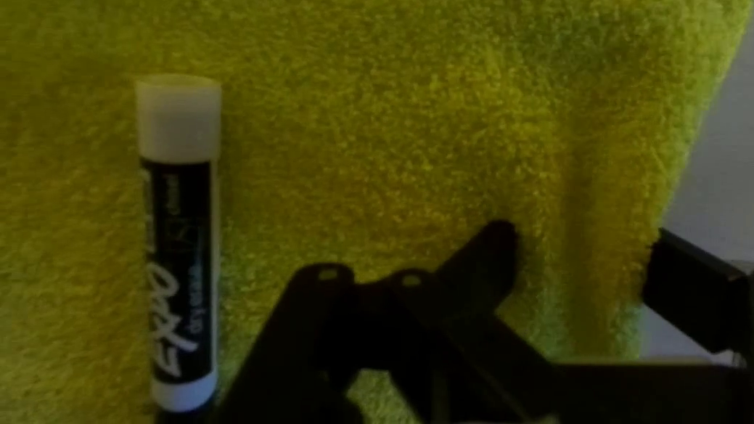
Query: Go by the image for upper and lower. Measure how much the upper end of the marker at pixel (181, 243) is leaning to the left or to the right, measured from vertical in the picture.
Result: Left by 3 deg
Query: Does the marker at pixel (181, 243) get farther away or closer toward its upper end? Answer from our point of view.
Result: Closer
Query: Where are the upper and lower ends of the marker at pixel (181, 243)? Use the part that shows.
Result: (173, 74) and (189, 423)
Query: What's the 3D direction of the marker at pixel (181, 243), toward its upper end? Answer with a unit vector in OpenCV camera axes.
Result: [0.06, -0.91, -0.40]
